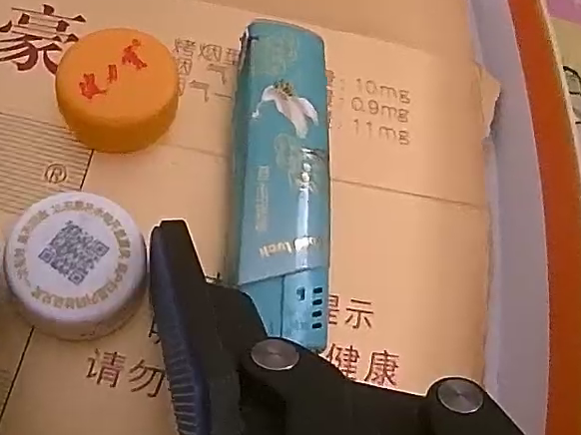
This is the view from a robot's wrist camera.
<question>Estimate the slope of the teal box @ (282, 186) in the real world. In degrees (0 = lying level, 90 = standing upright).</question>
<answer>3°</answer>
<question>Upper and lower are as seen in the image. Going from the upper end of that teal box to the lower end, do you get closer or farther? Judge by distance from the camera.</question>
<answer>Closer</answer>
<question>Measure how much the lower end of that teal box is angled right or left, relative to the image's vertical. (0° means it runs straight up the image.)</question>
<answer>Right by 1°</answer>
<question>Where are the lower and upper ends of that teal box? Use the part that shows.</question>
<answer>(280, 352) and (273, 19)</answer>
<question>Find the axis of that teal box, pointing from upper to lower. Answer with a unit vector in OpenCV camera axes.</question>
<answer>x=0.03, y=0.92, z=-0.40</answer>
